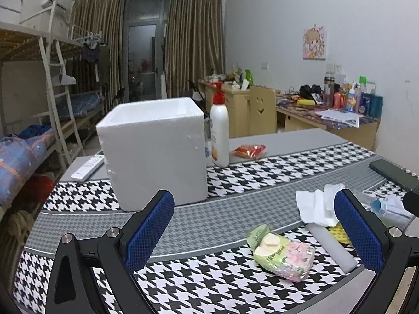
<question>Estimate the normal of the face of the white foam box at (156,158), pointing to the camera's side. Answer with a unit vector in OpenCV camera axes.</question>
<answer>[0.24, 0.42, -0.87]</answer>
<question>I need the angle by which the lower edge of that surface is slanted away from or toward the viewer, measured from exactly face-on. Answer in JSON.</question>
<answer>{"direction": "away", "degrees": 26}</answer>
